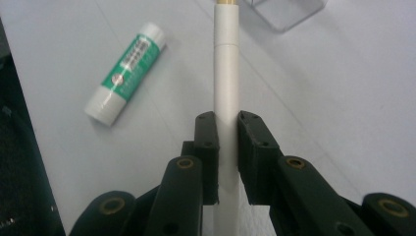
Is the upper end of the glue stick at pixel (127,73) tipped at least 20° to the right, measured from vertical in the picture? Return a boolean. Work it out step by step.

Ends: upper (158,28); lower (97,119)
Result: true

